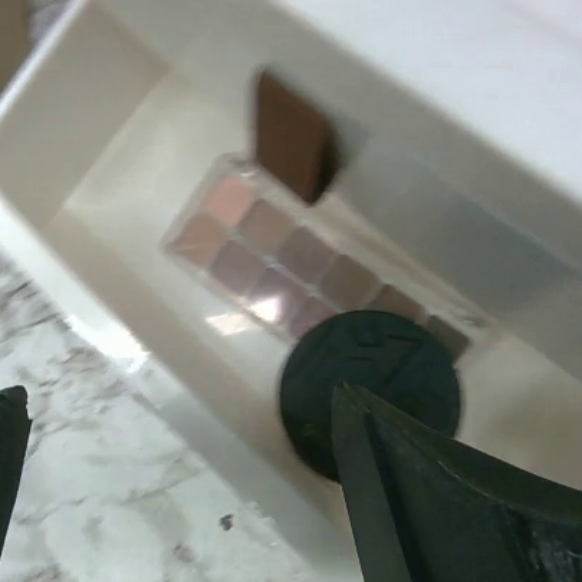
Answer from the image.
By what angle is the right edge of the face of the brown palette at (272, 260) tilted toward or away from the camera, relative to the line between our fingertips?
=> toward by 19°
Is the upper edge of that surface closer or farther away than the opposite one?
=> farther away
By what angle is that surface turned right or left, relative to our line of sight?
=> left by 13°
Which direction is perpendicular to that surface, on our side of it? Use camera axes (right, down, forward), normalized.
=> x=-0.19, y=-0.10, z=-0.98
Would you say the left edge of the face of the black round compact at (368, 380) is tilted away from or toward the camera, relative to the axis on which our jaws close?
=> away
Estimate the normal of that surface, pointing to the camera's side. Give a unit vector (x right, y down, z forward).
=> x=-0.19, y=-0.09, z=-0.98
